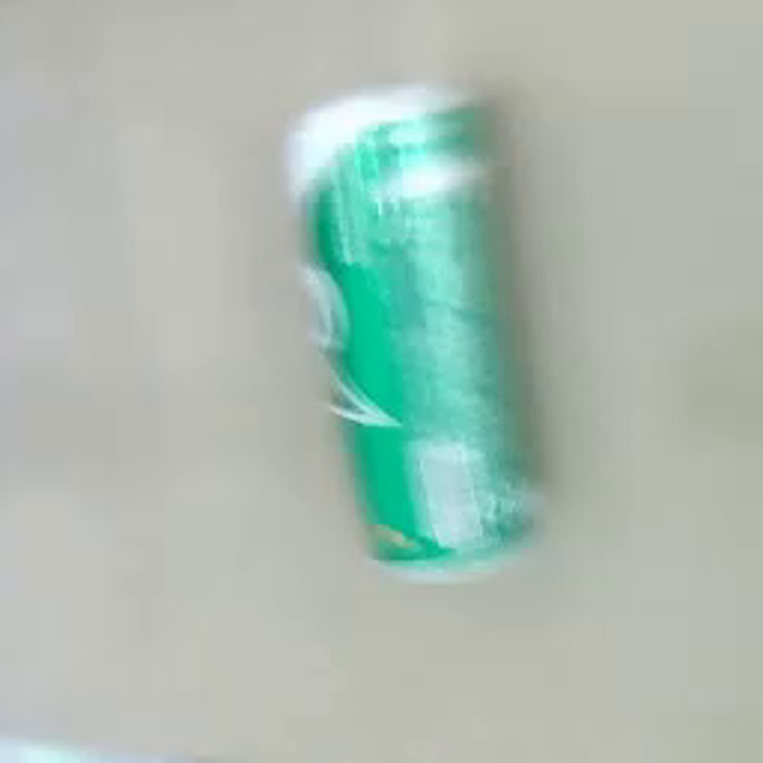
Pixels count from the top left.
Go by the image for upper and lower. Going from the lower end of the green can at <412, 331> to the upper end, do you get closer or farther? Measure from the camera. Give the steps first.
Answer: Ends: upper <370, 91>; lower <465, 570>
Axis, lower to upper (right, down, forward): (-0.22, -0.95, -0.23)
Result: Closer.
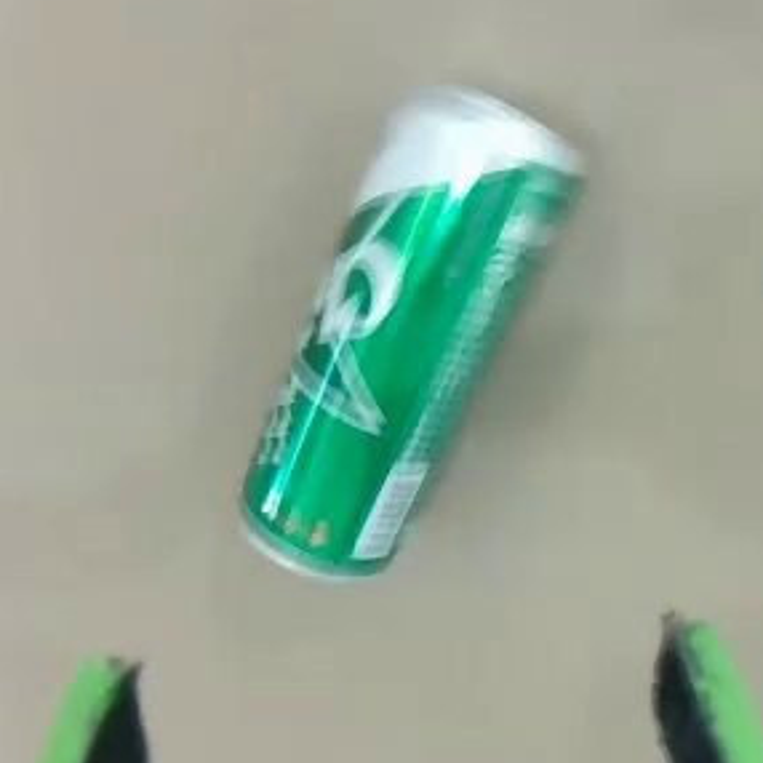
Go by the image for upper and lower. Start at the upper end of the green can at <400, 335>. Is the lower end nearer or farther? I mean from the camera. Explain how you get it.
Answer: Ends: lower <299, 569>; upper <501, 102>
Axis, upper to lower (right, down, forward): (-0.37, 0.87, 0.32)
Result: Farther.
